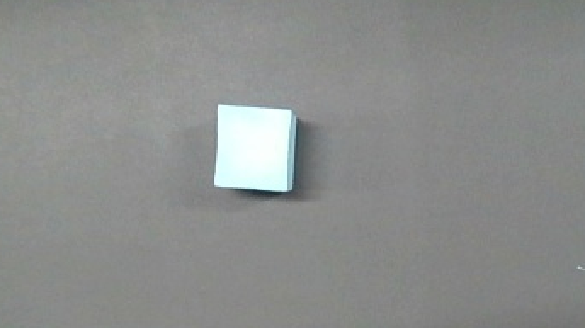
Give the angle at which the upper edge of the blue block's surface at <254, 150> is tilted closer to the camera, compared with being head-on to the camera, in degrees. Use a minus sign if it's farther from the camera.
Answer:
-3
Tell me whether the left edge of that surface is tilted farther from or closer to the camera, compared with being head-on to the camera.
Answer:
farther
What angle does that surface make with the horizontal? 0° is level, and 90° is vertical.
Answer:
2°
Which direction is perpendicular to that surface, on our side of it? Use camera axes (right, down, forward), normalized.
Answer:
[-0.10, -0.03, -0.99]
